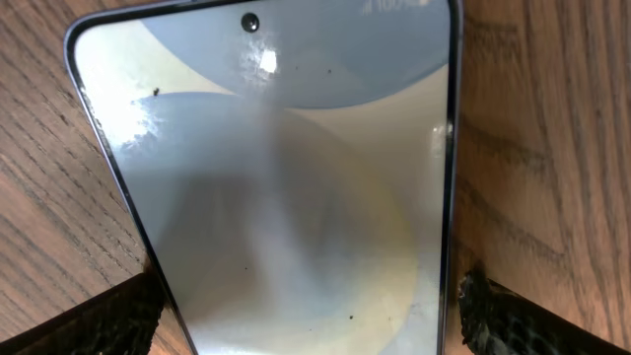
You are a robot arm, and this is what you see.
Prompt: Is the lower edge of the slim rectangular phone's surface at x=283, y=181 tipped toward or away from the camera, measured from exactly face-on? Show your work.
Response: Normal (right, down, forward): (-0.01, 0.41, -0.91)
Result: away from the camera

